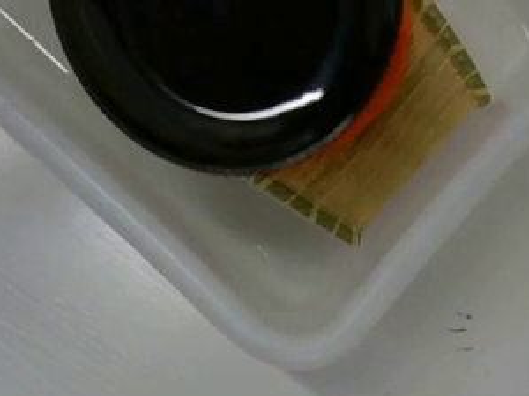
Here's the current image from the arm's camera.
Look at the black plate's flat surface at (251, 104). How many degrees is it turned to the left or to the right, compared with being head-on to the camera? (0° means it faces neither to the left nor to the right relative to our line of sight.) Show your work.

Normal (right, down, forward): (-0.09, -0.09, -0.99)
Result: 6° to the left

